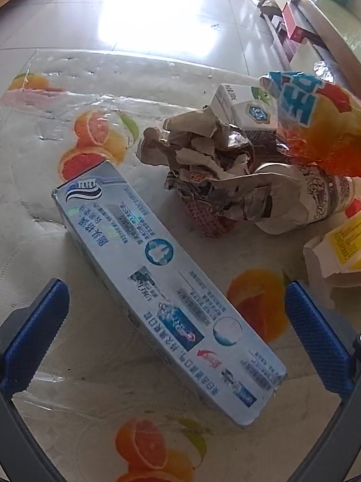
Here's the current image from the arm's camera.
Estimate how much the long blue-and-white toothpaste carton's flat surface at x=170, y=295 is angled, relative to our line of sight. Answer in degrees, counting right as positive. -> 8
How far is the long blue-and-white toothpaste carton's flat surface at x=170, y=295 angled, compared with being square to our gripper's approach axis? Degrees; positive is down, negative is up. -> -44
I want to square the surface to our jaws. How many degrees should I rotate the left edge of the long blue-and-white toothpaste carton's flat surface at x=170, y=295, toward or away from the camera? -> Turn it 9 degrees away from the camera
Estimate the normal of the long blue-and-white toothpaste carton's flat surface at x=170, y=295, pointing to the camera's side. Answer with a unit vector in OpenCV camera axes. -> x=0.18, y=-0.37, z=-0.91
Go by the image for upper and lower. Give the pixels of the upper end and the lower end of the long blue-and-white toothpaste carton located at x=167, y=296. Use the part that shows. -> x=73, y=175 and x=270, y=407
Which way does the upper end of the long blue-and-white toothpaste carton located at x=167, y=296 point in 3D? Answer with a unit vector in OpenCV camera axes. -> x=-0.64, y=-0.74, z=0.17
